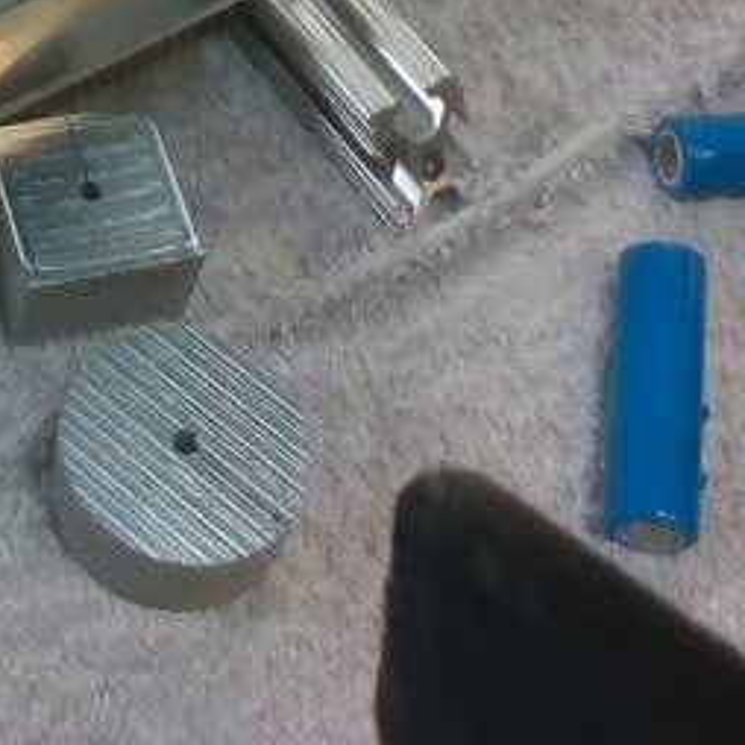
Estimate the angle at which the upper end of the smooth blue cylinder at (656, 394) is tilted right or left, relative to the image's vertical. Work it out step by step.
Ends: upper (659, 241); lower (653, 550)
Result: 1° right
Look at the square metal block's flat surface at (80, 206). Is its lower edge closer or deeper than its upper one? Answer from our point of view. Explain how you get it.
Normal (right, down, forward): x=0.22, y=-0.41, z=-0.89
Result: closer
